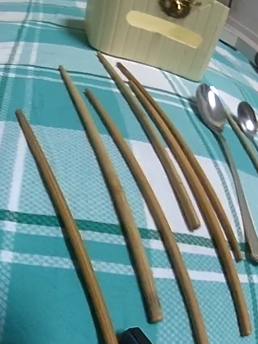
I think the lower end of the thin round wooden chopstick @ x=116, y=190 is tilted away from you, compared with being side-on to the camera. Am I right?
no
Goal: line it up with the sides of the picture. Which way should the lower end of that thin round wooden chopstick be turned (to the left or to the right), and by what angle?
turn it 21° to the left
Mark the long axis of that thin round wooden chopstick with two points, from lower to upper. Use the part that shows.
x=154, y=322 and x=58, y=66
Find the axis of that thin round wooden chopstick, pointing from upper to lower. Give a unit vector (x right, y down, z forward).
[0.32, 0.74, -0.59]
